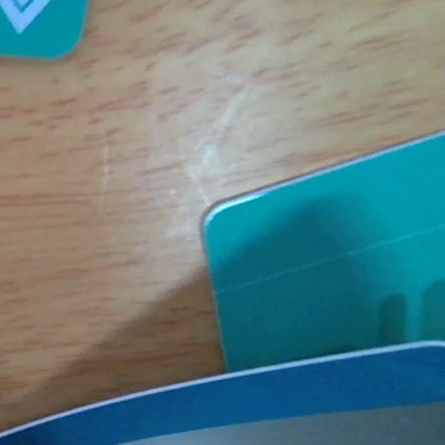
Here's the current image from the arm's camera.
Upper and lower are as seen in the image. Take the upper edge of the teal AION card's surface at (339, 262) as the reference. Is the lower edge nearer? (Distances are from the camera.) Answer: No
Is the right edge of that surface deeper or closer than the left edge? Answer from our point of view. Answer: Deeper
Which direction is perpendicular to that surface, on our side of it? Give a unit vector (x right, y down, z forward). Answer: [0.34, 0.42, -0.85]
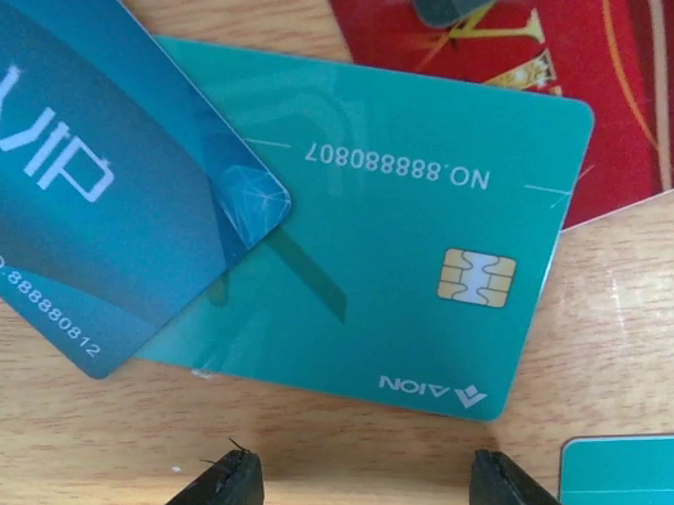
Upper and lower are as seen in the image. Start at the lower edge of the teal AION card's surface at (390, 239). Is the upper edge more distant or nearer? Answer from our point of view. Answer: Nearer
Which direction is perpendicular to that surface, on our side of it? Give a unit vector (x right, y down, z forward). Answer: [-0.16, 0.31, -0.94]
